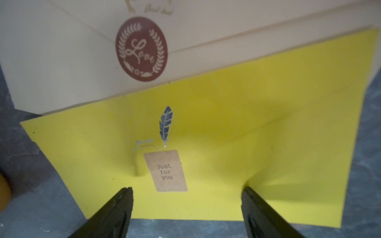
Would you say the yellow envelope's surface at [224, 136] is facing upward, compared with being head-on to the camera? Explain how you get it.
Normal (right, down, forward): x=-0.16, y=0.36, z=-0.92
Result: no
